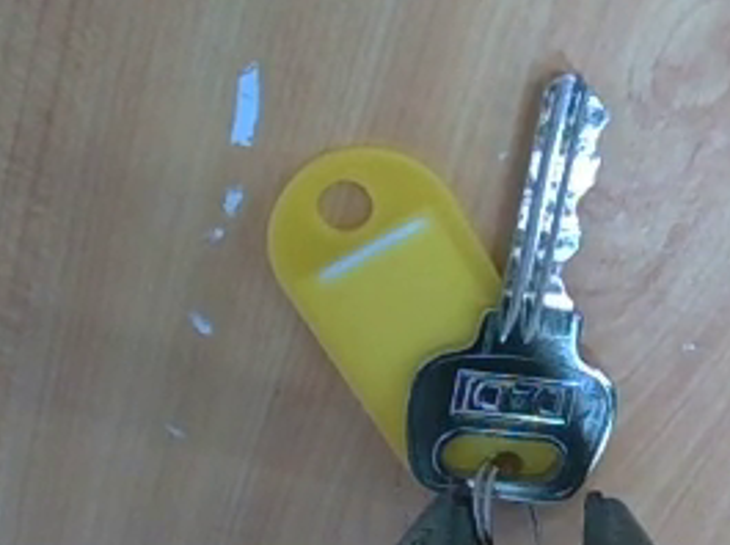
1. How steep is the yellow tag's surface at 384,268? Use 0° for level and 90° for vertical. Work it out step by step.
Normal (right, down, forward): x=-0.06, y=0.30, z=-0.95
Up: x=0.00, y=0.38, z=-0.92
Result: 6°.
